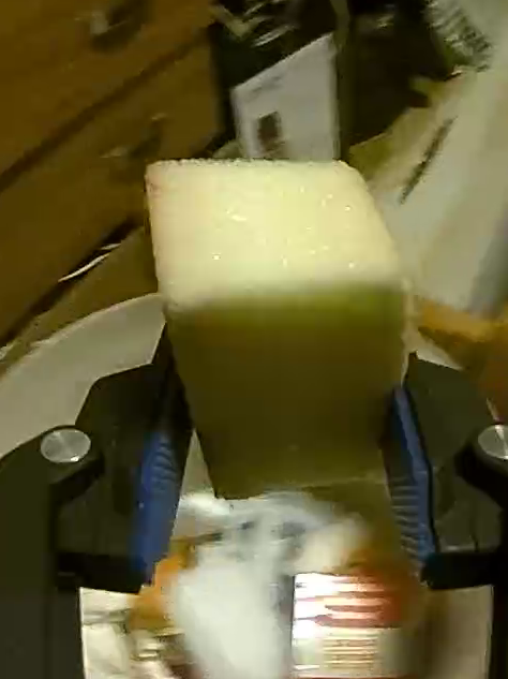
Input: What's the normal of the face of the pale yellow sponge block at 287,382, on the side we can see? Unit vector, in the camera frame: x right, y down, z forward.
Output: (0.13, 0.68, -0.72)
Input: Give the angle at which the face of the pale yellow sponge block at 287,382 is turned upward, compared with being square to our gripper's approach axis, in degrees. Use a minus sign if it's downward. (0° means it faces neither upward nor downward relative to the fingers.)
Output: -13
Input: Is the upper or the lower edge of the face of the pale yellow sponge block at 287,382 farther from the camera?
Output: the lower edge
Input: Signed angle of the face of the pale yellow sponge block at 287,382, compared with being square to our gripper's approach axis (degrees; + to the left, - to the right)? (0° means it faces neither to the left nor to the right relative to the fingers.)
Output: -9
